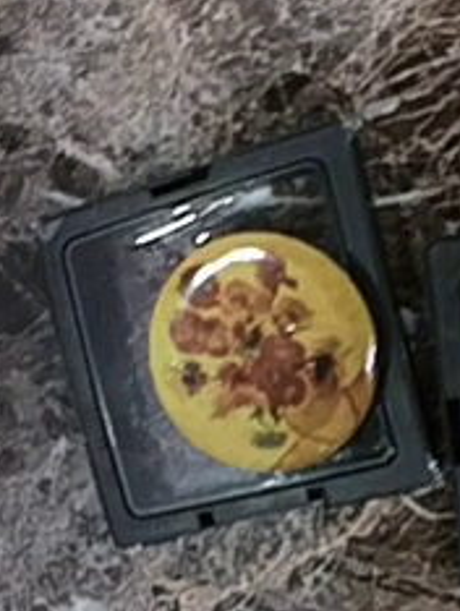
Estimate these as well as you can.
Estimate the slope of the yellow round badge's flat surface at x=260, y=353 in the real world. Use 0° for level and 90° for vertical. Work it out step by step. Normal (right, down, forward): (-0.35, 0.14, -0.93)
Up: (-0.37, 0.03, -0.93)
Result: 7 deg
